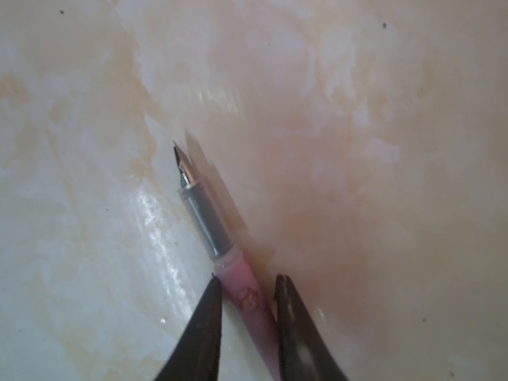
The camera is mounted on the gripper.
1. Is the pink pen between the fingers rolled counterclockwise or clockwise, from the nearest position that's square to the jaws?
CCW.
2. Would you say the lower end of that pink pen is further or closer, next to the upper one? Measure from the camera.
Further.
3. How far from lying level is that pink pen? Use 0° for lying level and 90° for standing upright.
4°.
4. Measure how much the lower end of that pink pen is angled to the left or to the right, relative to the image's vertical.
27° right.
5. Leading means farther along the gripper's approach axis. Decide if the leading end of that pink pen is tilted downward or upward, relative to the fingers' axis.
Up.
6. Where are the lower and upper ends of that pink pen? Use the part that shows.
(x=285, y=375) and (x=171, y=147)
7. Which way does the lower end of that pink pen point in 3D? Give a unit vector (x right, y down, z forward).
[0.47, 0.87, 0.13]
